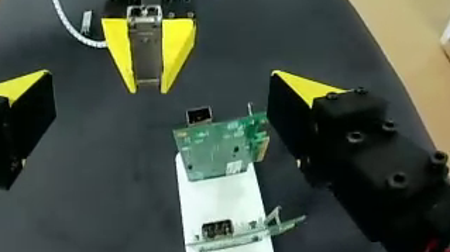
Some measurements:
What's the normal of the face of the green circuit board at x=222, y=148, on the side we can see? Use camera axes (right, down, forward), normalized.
x=0.22, y=0.87, z=-0.44
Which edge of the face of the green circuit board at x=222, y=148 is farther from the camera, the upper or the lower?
the lower edge
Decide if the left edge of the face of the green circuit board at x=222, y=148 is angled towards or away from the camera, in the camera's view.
towards the camera
